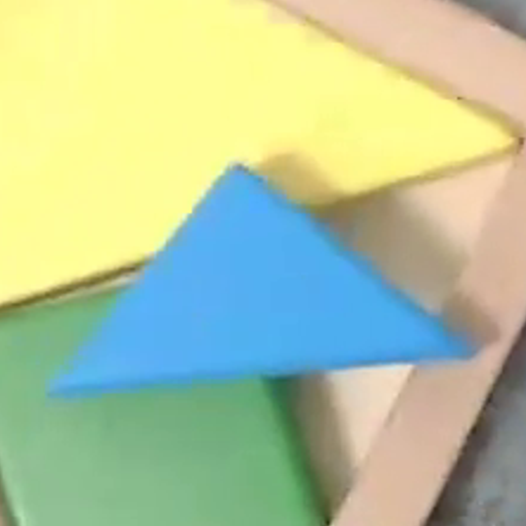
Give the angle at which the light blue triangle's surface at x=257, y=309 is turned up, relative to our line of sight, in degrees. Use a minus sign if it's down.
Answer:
5
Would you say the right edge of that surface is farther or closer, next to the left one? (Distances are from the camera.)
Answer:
closer
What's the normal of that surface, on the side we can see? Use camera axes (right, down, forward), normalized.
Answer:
[-0.19, -0.12, -0.97]
